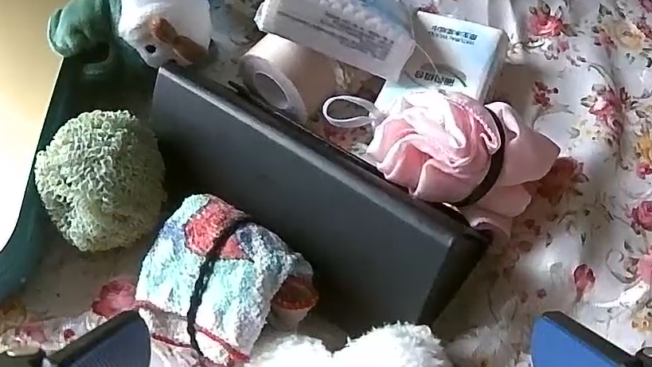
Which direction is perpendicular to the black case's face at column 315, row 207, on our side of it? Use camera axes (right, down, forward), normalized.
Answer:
x=-0.53, y=0.11, z=-0.84
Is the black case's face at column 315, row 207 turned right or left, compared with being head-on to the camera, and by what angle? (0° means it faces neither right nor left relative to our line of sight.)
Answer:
33° left
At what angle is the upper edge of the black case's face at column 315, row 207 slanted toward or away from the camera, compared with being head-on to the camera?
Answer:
10° toward
